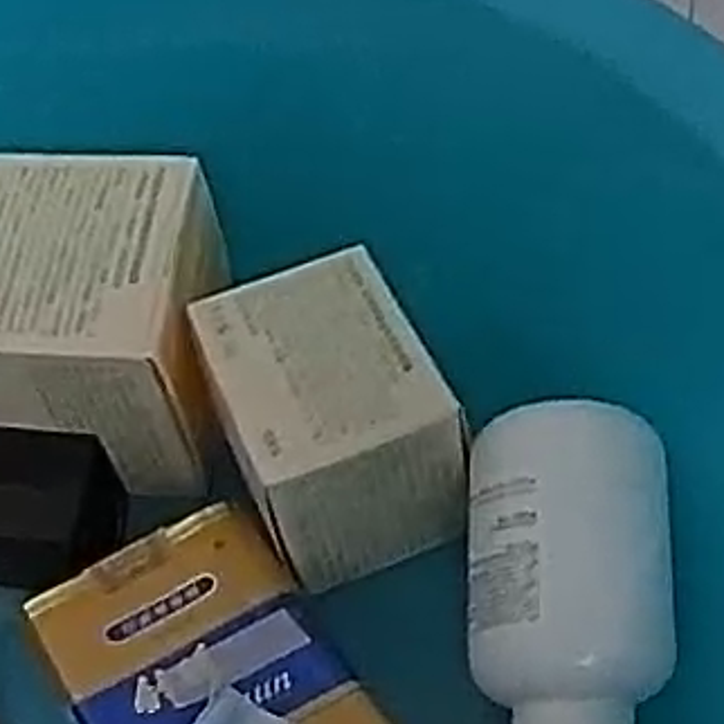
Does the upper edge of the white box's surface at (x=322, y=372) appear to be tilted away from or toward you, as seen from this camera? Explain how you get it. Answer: Normal (right, down, forward): x=-0.15, y=-0.57, z=-0.81
Result: away from me
